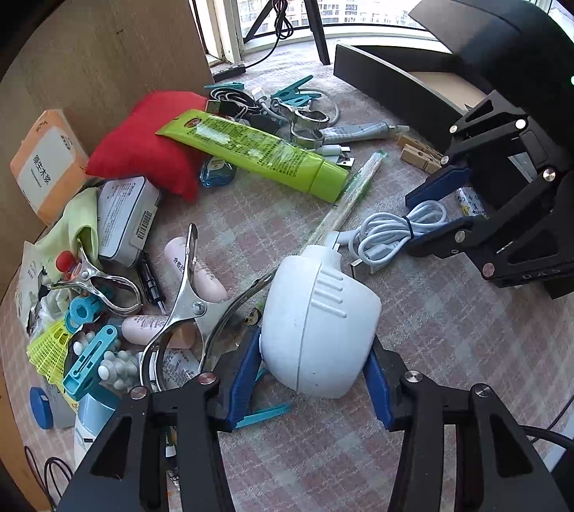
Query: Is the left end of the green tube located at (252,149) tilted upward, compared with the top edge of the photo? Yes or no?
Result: Yes
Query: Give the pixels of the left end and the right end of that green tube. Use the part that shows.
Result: (162,117) and (341,191)
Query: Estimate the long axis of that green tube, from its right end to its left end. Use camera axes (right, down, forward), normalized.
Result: x=-0.89, y=-0.46, z=0.06
